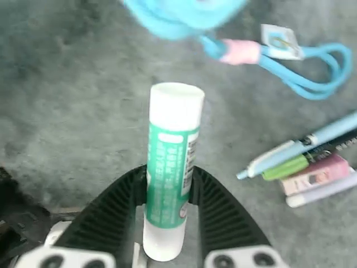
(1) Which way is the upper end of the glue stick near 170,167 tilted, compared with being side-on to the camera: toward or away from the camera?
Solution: Toward.
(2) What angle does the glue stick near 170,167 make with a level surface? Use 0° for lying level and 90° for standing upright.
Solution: 6°.
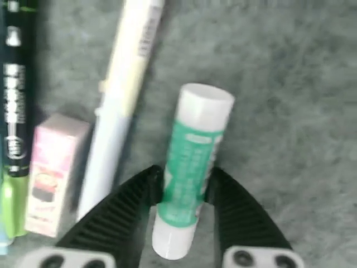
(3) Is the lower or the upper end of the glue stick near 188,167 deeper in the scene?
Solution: Lower.
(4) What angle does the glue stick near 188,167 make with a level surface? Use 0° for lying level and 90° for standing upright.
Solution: 2°.
